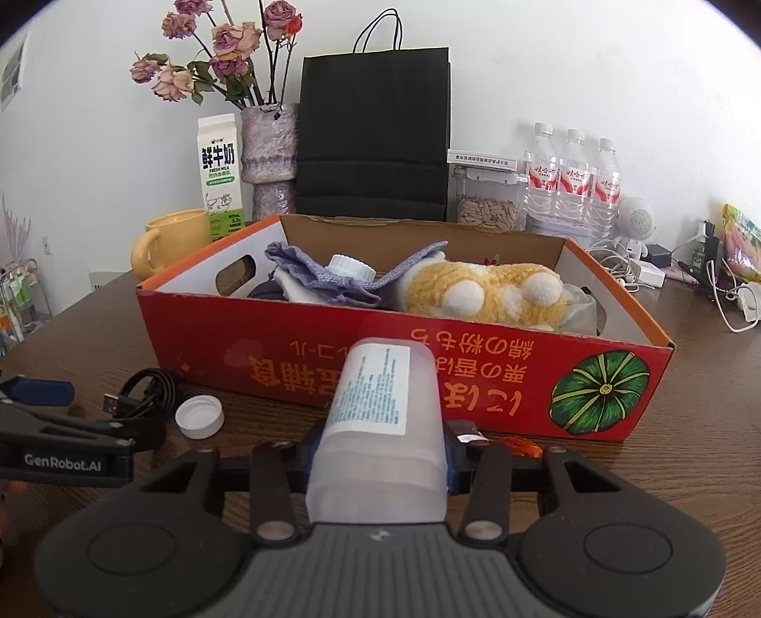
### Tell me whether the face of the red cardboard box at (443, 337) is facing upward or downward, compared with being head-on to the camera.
downward

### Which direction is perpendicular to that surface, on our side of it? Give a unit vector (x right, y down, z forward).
x=-0.19, y=0.47, z=-0.86

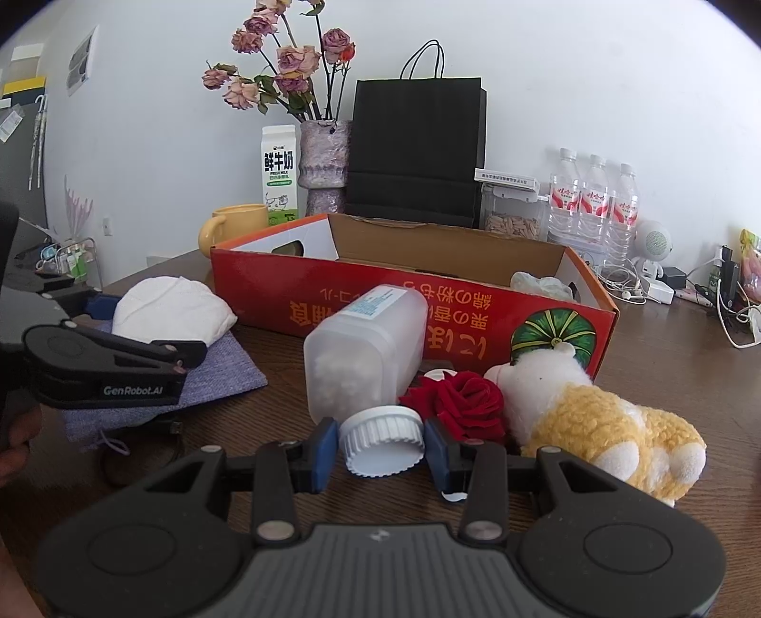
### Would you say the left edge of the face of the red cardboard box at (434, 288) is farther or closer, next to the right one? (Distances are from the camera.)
farther

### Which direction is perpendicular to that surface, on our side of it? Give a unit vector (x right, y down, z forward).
x=-0.34, y=0.40, z=-0.85

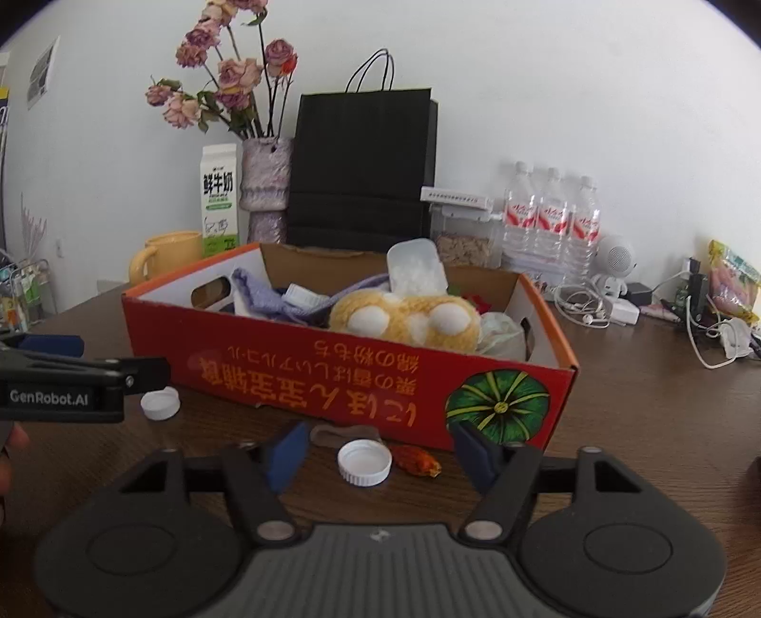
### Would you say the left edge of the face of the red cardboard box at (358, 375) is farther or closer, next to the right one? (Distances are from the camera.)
farther

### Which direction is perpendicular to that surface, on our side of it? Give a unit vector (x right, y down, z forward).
x=-0.23, y=0.37, z=-0.90

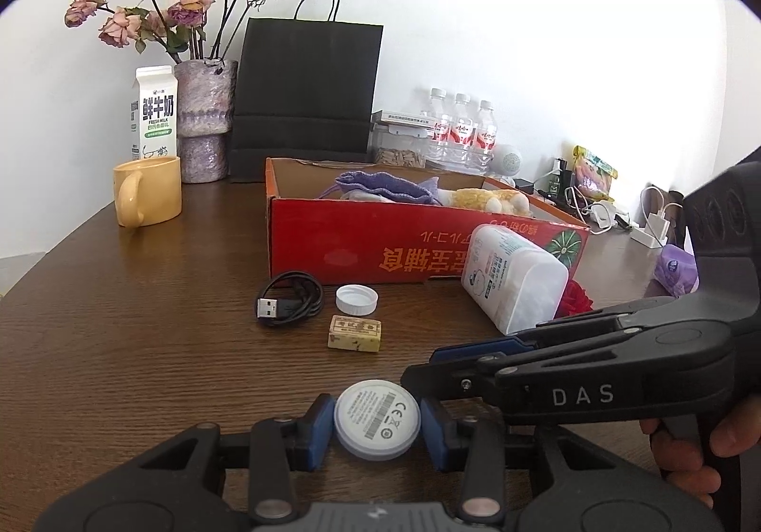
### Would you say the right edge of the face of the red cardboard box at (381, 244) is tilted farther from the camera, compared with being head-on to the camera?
yes

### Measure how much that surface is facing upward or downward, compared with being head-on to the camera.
26° downward

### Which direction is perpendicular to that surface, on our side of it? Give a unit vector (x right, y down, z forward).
x=0.29, y=0.47, z=-0.84

